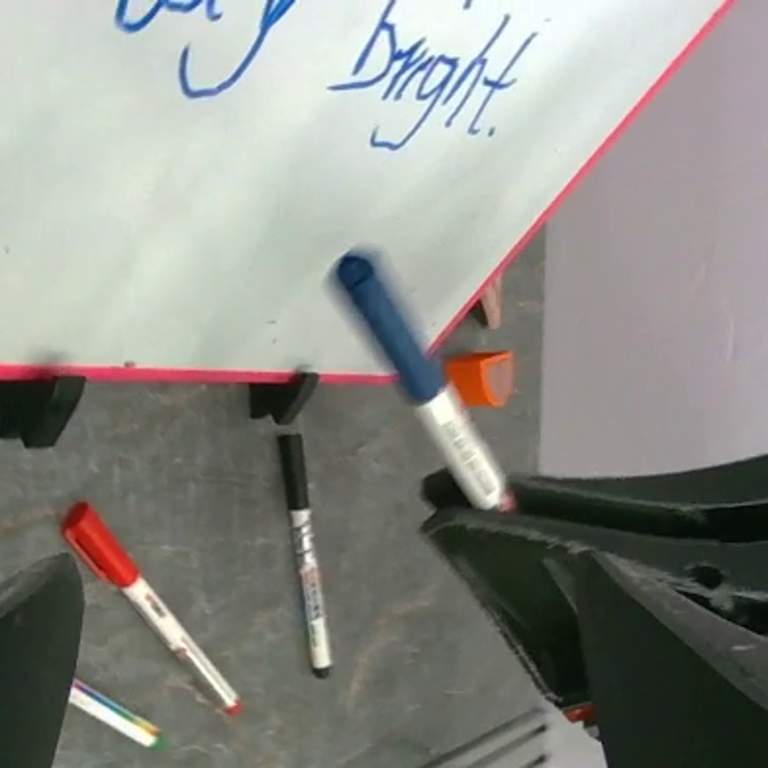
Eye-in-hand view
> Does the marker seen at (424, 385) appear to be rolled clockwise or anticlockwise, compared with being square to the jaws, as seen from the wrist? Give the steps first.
Ends: upper (345, 255); lower (502, 514)
Axis, lower to upper (right, down, forward): x=-0.44, y=-0.68, z=-0.59
Fingers: x=-0.04, y=-0.70, z=0.71
Result: Anticlockwise
